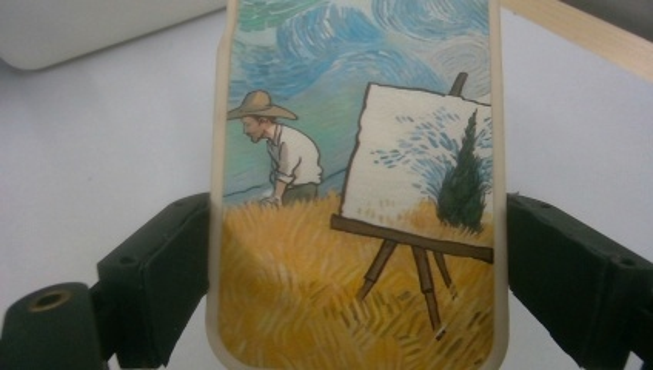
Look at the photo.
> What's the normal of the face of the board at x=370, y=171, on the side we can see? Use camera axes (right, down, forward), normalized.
[0.01, -0.10, -0.99]
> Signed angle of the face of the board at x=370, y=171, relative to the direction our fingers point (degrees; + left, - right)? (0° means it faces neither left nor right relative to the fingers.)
0
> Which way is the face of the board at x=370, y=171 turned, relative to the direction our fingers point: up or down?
Up
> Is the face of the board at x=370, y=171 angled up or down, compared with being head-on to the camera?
Up
